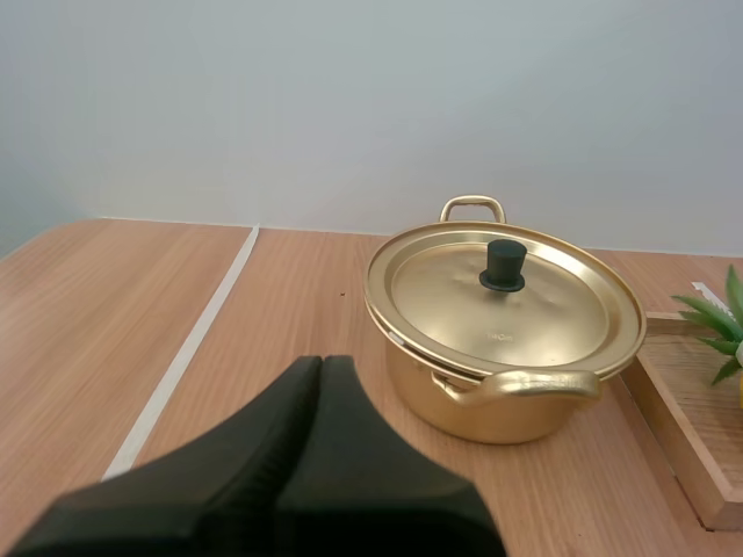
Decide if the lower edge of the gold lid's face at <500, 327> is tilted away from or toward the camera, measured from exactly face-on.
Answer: Toward
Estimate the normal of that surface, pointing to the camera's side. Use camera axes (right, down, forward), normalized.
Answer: x=0.04, y=-0.82, z=-0.57
